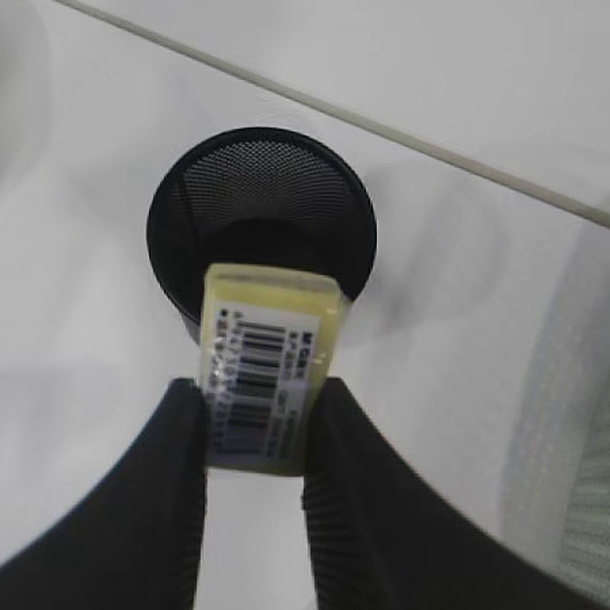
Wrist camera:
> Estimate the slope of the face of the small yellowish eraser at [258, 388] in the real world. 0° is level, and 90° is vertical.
31°
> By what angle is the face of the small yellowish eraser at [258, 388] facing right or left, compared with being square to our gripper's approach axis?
0°
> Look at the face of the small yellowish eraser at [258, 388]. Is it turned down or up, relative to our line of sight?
down
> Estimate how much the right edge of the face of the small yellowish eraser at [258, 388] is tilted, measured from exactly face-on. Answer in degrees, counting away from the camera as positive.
1
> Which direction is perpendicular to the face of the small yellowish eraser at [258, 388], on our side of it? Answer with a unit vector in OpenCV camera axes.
(0.09, 0.31, -0.95)
